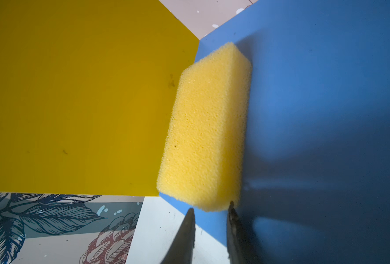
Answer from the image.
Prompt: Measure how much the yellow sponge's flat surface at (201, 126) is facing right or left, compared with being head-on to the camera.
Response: 44 degrees left.

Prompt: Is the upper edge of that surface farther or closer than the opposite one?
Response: Farther.

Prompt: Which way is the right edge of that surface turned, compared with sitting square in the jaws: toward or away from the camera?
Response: Toward.

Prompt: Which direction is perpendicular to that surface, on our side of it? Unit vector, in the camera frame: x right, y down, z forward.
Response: [-0.70, -0.27, -0.66]

